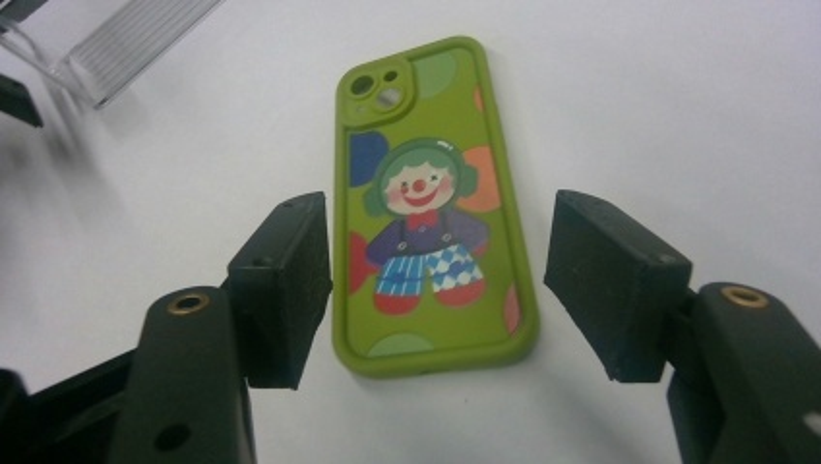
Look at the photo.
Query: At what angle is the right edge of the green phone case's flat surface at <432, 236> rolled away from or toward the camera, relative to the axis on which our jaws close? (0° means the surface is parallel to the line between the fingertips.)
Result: Toward the camera by 17°.
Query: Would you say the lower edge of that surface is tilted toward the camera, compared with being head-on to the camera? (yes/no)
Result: Yes.
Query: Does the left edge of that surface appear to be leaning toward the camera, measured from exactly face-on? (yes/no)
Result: No.
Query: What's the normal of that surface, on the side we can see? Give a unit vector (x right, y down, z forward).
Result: x=-0.29, y=-0.41, z=-0.86
